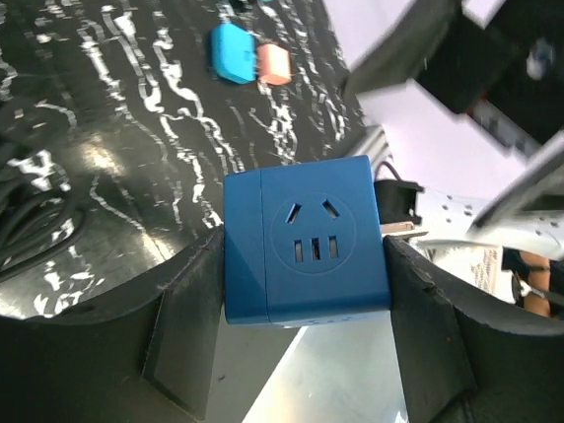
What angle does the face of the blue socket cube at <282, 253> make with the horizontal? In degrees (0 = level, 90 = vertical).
61 degrees

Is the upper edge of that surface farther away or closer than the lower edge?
Farther away

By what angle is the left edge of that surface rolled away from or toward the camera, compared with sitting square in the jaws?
Away from the camera by 7 degrees

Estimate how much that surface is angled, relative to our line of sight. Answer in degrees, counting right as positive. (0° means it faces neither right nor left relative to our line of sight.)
-11

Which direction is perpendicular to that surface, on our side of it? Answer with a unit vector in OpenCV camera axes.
(-0.18, -0.31, -0.93)

